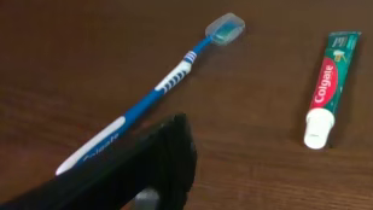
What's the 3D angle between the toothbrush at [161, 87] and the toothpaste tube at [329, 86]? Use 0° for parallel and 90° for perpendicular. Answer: 11 degrees.
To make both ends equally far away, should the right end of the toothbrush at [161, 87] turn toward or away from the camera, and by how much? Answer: Turn it toward the camera by 31 degrees.
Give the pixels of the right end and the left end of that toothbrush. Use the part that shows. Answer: [237, 15] and [62, 179]
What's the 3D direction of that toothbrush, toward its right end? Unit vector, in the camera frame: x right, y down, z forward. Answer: [0.57, -0.66, 0.49]
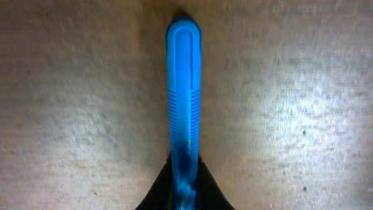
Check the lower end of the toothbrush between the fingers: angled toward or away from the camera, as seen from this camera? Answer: Away.
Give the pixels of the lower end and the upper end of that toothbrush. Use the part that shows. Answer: [184, 209] and [183, 18]
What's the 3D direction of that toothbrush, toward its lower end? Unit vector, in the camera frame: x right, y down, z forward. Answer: [0.00, 0.92, 0.40]
